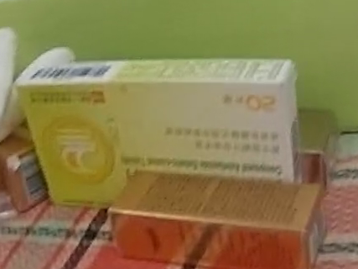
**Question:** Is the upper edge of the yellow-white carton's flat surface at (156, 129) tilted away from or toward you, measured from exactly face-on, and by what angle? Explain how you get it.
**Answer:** Normal (right, down, forward): x=-0.35, y=0.48, z=-0.80
Result: 31° toward.

